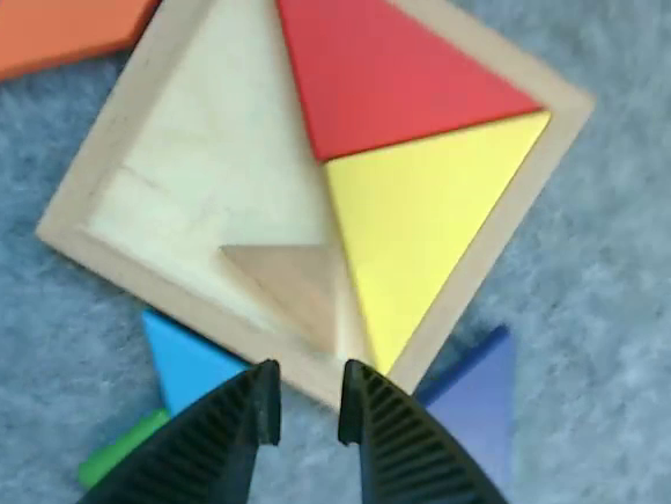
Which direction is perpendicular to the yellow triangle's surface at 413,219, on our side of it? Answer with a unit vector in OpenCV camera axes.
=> [0.07, 0.06, -1.00]
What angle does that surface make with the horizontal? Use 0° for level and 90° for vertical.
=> 2 deg
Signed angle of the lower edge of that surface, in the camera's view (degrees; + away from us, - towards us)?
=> 0
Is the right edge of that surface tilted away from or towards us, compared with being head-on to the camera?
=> away
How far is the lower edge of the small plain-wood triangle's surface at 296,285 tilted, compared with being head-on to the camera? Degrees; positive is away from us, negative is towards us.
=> 7
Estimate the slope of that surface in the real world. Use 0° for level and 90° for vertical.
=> 3 deg
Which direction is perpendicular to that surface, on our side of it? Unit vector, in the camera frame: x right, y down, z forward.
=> [0.09, 0.05, -0.99]
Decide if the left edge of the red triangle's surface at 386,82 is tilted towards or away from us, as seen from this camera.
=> towards
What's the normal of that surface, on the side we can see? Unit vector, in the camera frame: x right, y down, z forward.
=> [0.09, 0.07, -0.99]
